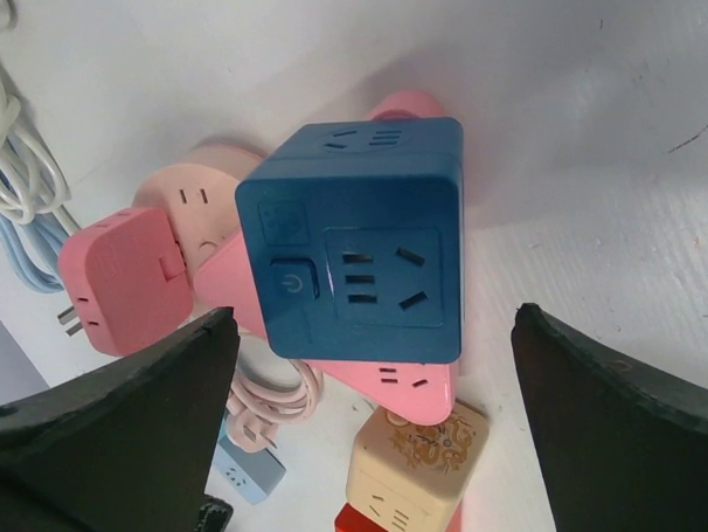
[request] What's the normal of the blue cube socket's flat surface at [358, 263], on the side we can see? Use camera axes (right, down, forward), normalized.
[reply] [-0.27, 0.45, -0.85]
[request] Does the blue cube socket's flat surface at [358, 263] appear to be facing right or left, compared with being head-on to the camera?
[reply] Left.
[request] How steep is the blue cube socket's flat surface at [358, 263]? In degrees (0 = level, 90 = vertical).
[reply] 19 deg.
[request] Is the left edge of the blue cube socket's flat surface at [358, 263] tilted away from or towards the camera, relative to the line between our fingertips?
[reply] Away.
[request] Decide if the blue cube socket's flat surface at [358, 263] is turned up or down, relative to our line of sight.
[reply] Down.
